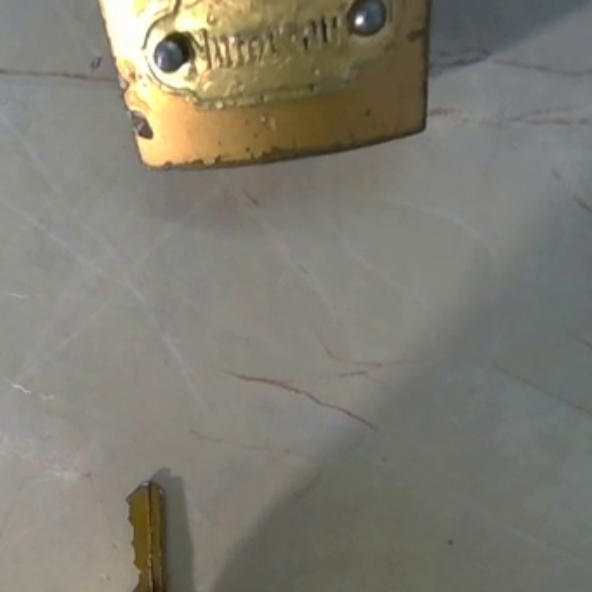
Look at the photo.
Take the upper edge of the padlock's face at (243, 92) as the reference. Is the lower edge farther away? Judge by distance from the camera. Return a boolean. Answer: true
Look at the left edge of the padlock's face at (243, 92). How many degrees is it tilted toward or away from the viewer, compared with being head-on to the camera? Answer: away from the viewer by 6°
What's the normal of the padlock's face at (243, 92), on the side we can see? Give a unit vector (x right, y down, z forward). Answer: [-0.05, 0.57, -0.82]
